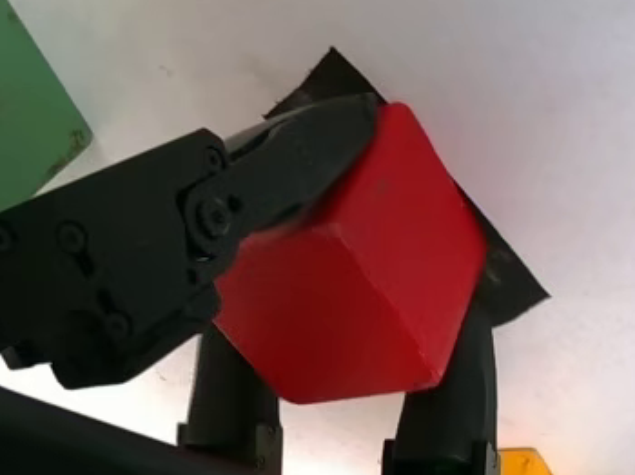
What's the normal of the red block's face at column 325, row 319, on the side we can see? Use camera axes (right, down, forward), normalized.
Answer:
x=-0.27, y=0.57, z=-0.78
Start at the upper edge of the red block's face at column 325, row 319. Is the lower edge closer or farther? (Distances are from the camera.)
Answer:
farther
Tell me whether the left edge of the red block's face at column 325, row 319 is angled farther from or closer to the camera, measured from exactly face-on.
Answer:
farther from the camera
